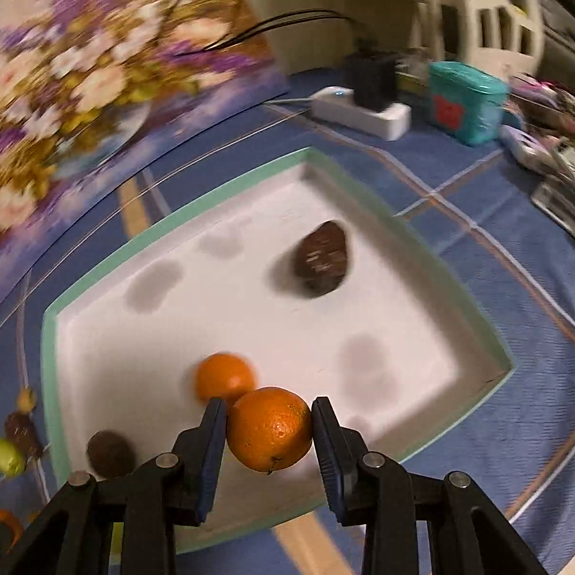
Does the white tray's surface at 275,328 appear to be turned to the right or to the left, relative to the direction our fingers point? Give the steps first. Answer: Normal (right, down, forward): [-0.19, -0.51, -0.84]
Fingers: [-0.07, -0.11, 0.99]
Result: To the left.
